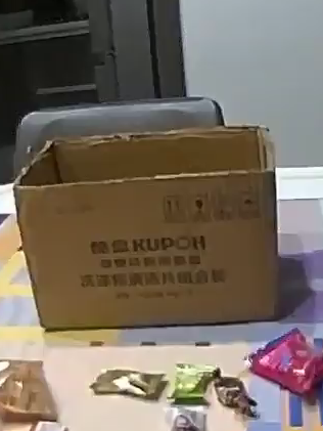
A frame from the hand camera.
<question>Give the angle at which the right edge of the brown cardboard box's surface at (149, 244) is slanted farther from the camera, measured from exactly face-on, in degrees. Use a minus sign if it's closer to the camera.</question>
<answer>-8</answer>
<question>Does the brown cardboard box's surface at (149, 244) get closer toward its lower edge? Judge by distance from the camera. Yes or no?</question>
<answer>No.</answer>
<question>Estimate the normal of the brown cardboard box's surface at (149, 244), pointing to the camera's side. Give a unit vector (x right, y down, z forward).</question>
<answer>x=-0.10, y=0.42, z=-0.90</answer>
